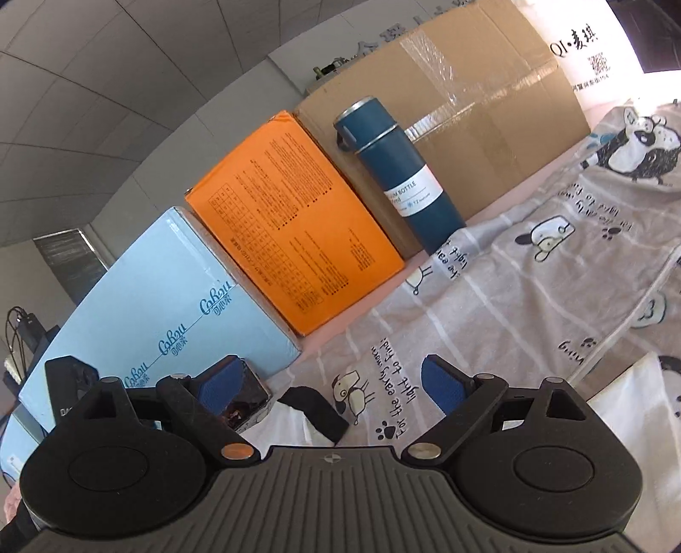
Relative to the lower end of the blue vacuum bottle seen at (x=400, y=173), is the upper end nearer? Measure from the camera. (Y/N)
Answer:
Y
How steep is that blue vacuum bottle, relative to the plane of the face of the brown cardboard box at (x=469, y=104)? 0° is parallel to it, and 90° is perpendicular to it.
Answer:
1°
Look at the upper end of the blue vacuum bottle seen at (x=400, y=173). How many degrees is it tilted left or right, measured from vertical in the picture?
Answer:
left by 37°
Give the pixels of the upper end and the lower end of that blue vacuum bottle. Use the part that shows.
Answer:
(x=347, y=108) and (x=449, y=242)
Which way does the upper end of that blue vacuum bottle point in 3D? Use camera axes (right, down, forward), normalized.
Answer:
x=-0.63, y=-0.73, z=-0.27
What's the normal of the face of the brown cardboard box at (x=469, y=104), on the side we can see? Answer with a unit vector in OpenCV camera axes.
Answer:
x=-0.03, y=0.37, z=-0.93
